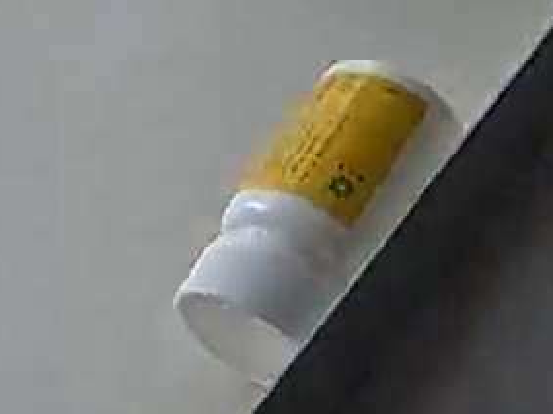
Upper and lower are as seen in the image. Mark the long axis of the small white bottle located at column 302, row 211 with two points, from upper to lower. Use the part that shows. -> column 386, row 63 and column 218, row 360
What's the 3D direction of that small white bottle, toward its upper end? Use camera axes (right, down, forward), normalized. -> x=0.45, y=-0.79, z=0.41
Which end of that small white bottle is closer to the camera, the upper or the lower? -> lower
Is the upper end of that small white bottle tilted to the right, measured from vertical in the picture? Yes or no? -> yes
